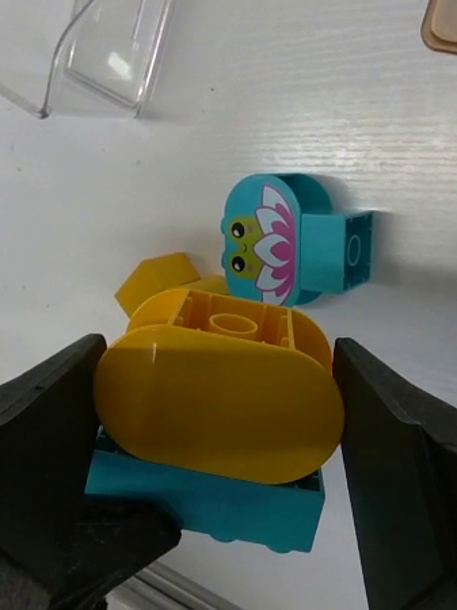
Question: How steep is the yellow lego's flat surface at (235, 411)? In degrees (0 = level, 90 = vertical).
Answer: 33 degrees

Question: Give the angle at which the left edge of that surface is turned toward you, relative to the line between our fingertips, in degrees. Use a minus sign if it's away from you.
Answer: 0

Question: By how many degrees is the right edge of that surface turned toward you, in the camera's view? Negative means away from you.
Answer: 1

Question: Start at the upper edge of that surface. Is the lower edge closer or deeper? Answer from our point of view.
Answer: Deeper

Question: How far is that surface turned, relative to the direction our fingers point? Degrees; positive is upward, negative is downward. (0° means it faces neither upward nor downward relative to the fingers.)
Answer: 37

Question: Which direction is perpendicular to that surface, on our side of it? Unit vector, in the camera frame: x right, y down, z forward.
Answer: (-0.03, 0.27, -0.96)

